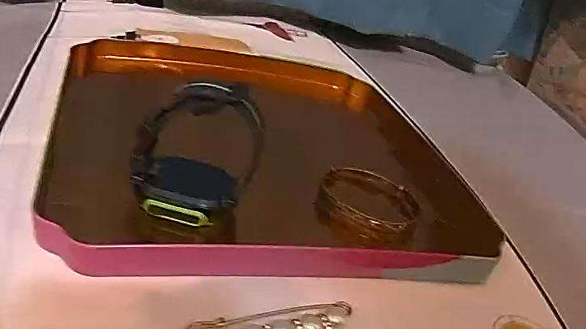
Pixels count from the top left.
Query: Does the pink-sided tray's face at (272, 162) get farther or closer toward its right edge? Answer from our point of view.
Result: farther
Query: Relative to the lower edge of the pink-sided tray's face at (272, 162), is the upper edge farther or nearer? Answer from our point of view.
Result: farther
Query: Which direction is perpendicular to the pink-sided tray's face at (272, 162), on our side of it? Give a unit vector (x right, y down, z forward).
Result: [0.25, -0.85, -0.47]
